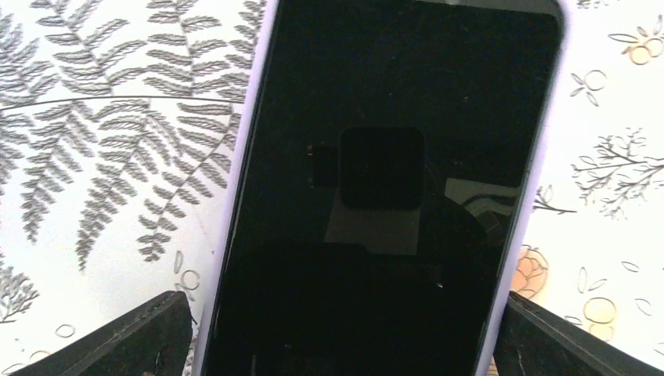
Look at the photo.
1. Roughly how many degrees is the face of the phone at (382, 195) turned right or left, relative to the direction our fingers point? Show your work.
Normal (right, down, forward): [-0.06, 0.00, -1.00]
Fingers: [0.02, -0.42, 0.91]
Result: left by 2°
